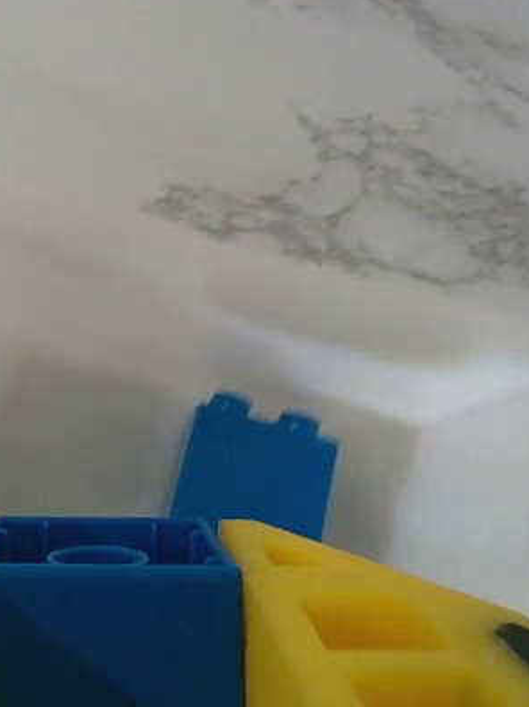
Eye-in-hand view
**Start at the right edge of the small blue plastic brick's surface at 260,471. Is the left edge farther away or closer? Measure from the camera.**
Closer.

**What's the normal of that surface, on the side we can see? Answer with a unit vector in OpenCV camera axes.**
[0.15, -0.29, -0.95]

